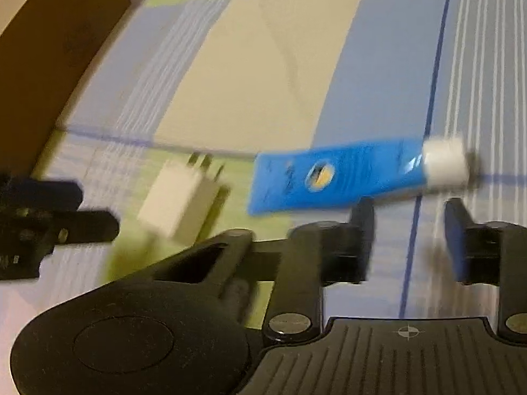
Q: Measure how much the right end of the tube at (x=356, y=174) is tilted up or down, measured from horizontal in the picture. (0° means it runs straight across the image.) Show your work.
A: Ends: right (x=467, y=157); left (x=244, y=187)
Result: 8° up
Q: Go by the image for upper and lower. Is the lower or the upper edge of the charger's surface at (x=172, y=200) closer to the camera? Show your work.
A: Normal (right, down, forward): x=-0.43, y=-0.41, z=-0.80
Result: The lower edge
